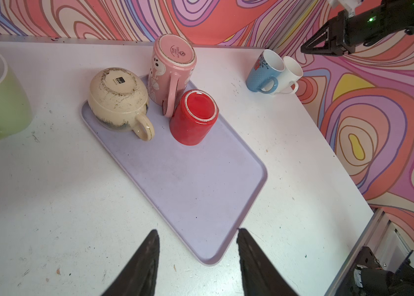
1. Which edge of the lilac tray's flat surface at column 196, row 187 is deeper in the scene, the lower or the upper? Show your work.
Normal (right, down, forward): [0.42, -0.41, -0.81]
Result: The upper edge.
